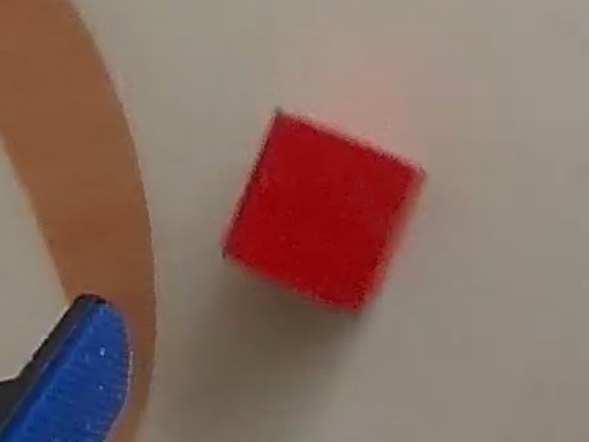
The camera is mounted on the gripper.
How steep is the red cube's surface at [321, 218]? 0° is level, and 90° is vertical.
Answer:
1 degree.
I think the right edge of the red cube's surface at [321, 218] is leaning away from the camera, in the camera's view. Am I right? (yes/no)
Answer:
No.
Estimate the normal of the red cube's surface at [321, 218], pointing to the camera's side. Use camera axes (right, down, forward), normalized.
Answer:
(-0.23, 0.03, -0.97)
